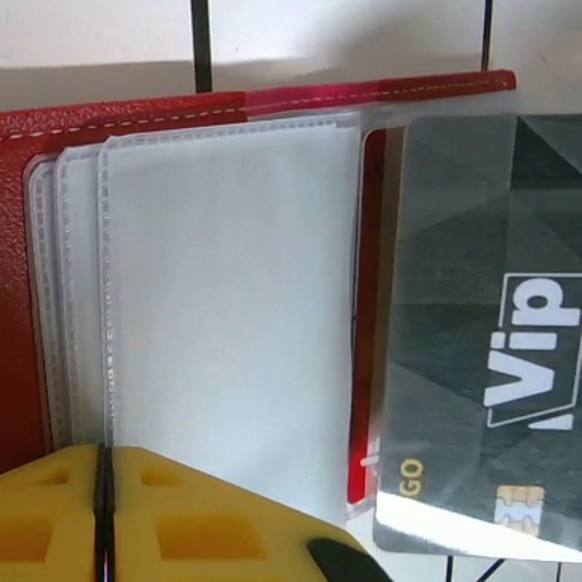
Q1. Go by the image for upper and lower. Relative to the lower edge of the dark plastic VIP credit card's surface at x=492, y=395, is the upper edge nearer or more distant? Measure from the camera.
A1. Nearer

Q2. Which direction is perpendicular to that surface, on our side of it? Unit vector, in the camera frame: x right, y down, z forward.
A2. x=0.03, y=0.31, z=-0.95

